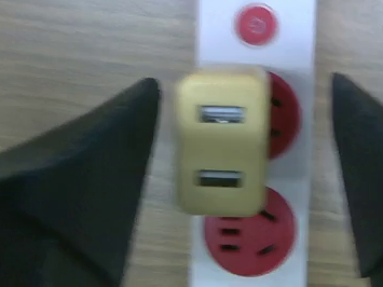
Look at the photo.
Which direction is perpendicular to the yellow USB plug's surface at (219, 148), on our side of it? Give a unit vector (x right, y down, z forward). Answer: x=-0.14, y=0.24, z=-0.96
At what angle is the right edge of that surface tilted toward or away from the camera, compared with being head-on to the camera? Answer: 5 degrees toward
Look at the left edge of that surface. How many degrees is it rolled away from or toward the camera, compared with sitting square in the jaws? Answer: 1 degree toward
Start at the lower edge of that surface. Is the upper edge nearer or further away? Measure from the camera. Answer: Nearer
